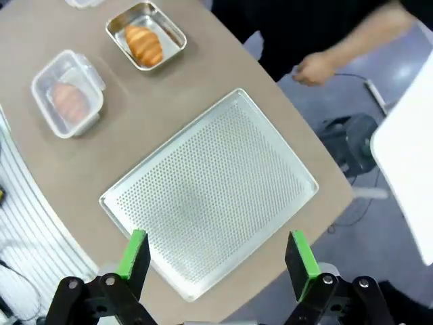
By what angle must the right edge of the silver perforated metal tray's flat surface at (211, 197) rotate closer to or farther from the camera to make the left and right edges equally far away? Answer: Turn it 6° closer to the camera
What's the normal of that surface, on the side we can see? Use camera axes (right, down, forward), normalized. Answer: [0.13, -0.08, -0.99]
